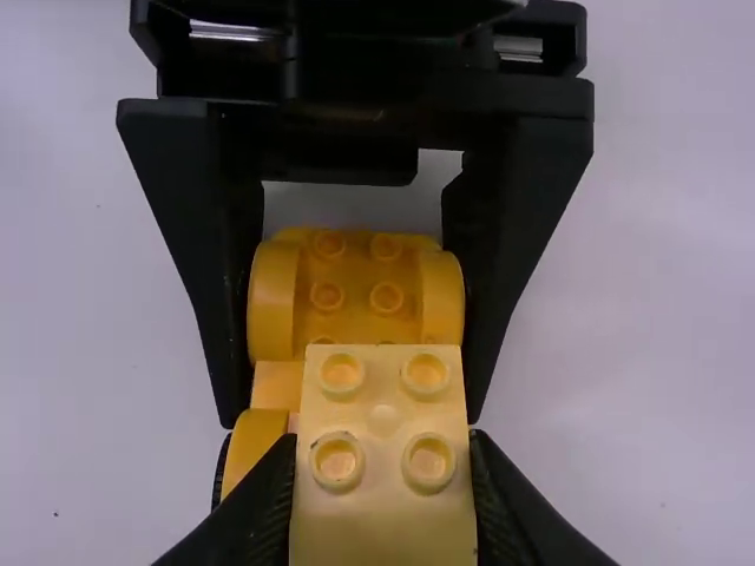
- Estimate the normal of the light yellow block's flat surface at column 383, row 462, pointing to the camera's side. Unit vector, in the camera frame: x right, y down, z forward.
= x=0.05, y=-0.52, z=-0.85
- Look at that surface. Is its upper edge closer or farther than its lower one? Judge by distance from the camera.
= Farther.
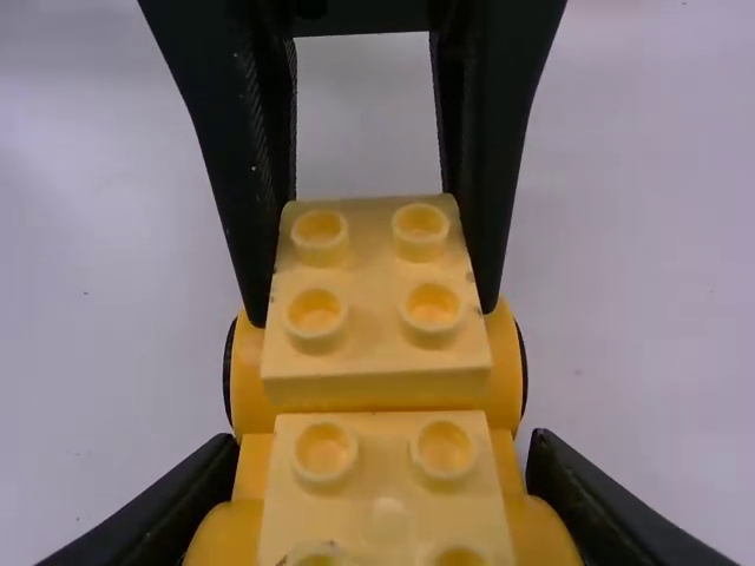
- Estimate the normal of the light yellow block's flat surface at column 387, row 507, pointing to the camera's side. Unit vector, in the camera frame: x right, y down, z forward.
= x=-0.03, y=-0.66, z=-0.75
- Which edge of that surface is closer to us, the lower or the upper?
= Lower.
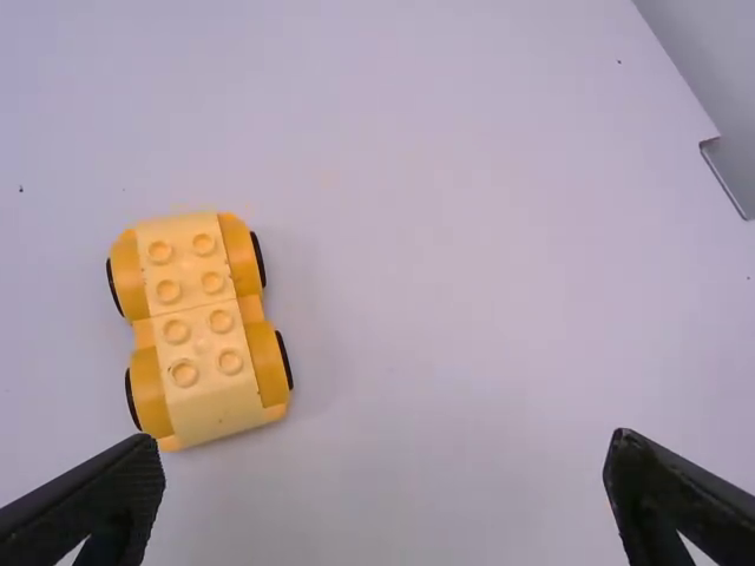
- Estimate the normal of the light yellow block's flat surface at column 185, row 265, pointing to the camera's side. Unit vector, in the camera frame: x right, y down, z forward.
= x=0.22, y=-0.35, z=-0.91
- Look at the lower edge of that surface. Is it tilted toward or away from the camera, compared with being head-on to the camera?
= Toward.
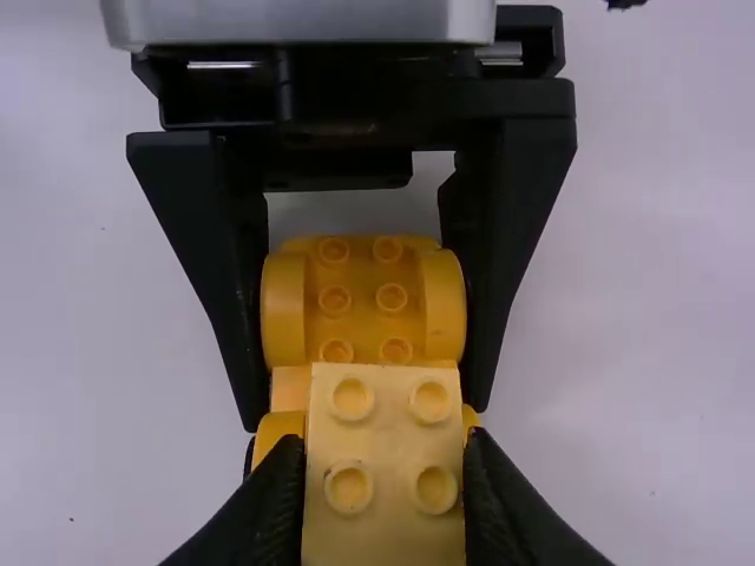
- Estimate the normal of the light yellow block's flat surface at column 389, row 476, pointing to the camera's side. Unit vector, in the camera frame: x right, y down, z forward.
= x=0.09, y=-0.37, z=-0.93
